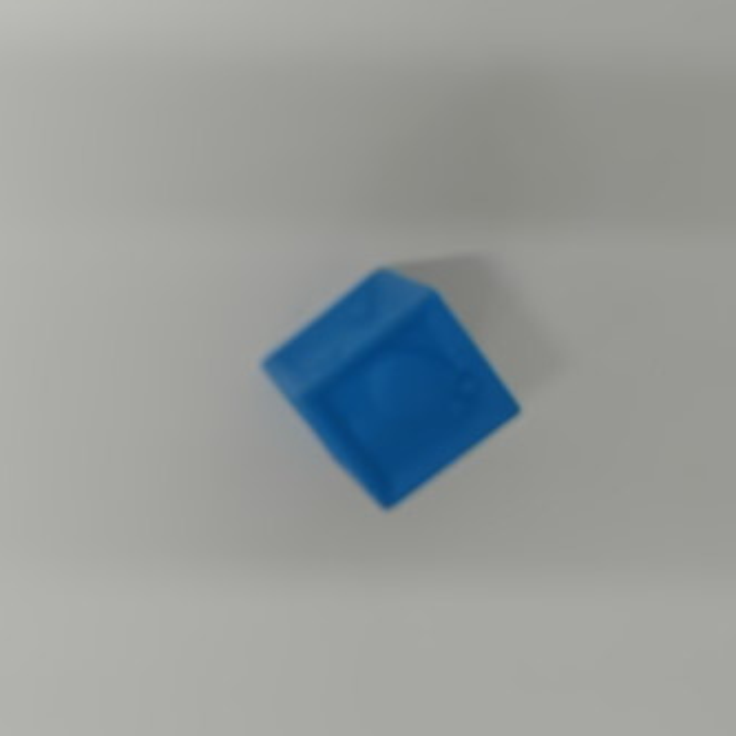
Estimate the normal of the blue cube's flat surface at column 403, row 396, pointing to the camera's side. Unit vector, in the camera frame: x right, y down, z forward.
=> x=0.28, y=0.19, z=-0.94
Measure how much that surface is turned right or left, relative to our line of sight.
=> Right by 18 degrees.
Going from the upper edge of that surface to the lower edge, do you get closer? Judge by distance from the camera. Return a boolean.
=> False
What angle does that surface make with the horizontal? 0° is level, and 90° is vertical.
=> 2 degrees.
